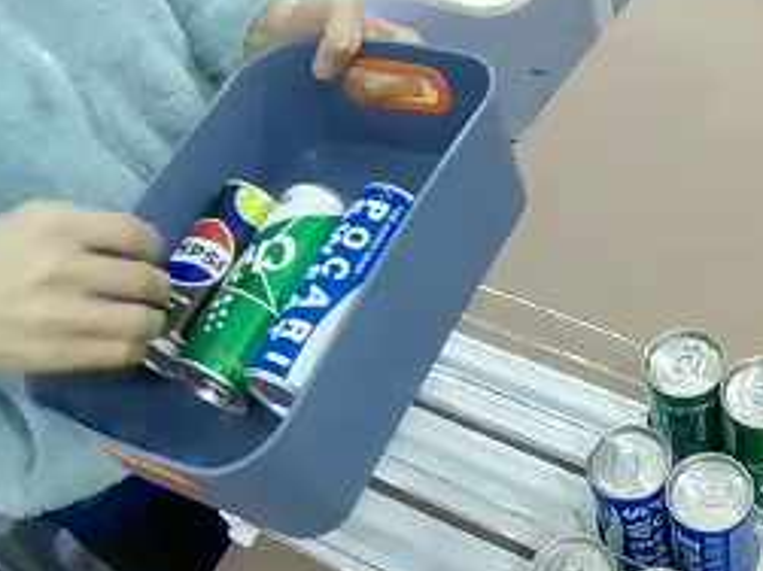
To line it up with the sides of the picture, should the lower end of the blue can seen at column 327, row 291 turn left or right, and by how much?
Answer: Turn it 33° right.
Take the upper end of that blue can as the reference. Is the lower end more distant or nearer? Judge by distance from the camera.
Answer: Nearer.
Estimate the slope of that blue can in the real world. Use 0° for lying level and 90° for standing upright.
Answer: 0°.
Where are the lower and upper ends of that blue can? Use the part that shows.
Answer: column 260, row 400 and column 397, row 185
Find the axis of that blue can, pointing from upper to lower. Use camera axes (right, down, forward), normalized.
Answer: (-0.47, 0.76, -0.45)
